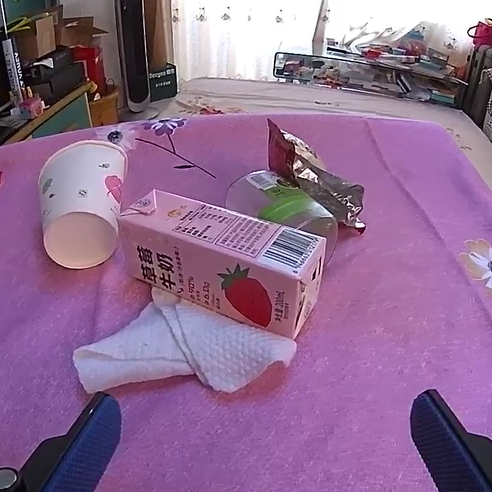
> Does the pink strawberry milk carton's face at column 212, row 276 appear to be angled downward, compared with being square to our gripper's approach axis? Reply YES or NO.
YES
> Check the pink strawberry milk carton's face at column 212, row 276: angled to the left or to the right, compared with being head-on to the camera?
Left.
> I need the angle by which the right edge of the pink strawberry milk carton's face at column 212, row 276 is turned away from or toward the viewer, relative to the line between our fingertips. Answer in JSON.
{"direction": "toward", "degrees": 29}
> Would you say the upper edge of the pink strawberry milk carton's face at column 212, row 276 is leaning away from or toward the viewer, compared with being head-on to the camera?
Toward.
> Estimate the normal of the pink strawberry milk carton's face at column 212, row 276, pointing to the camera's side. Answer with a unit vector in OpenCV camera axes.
[-0.50, 0.45, -0.74]
